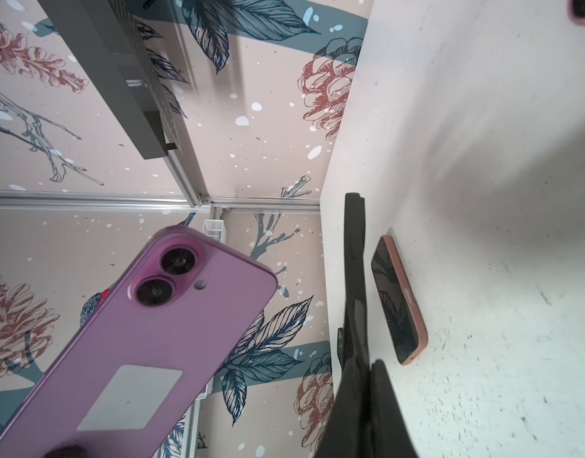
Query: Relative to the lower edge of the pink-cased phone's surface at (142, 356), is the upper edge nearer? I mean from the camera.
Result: Yes
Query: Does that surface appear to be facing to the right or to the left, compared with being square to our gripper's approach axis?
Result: To the right
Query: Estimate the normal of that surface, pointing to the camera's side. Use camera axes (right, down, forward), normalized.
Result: (0.23, 0.37, -0.90)
